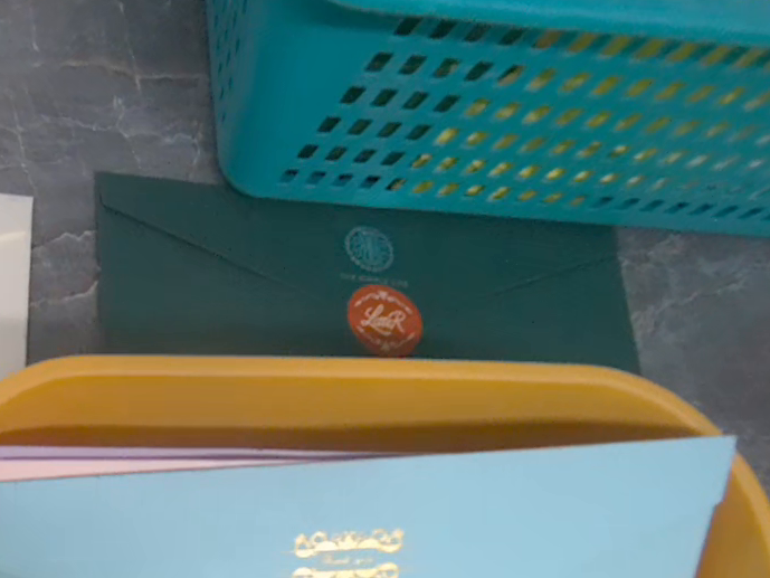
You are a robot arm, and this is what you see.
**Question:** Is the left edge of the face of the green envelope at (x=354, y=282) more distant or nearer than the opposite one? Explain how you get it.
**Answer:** Normal (right, down, forward): x=0.49, y=-0.55, z=-0.67
Result: Nearer

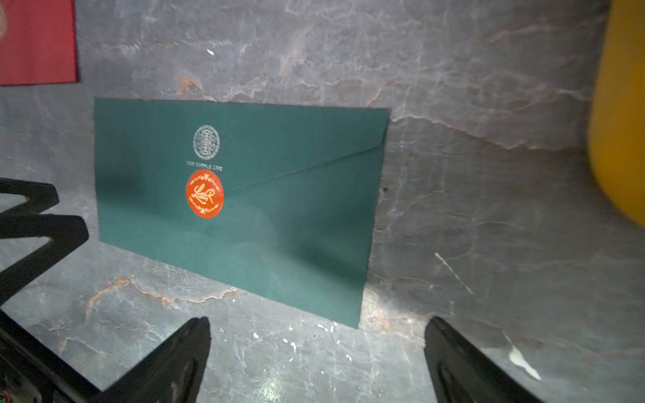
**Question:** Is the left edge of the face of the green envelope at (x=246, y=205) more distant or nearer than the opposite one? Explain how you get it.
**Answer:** Normal (right, down, forward): x=-0.29, y=0.11, z=-0.95
Result: More distant

